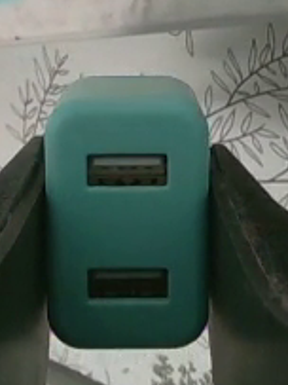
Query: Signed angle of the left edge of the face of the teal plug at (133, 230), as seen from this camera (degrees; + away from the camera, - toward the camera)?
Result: -3
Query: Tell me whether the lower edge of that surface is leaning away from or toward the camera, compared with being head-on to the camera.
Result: Away.
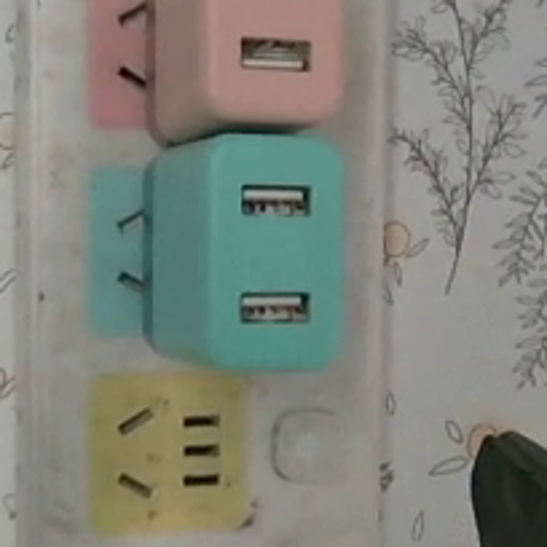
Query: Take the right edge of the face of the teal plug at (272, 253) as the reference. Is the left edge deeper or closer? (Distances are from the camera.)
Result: Closer.
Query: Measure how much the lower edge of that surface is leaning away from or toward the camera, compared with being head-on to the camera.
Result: 0°.
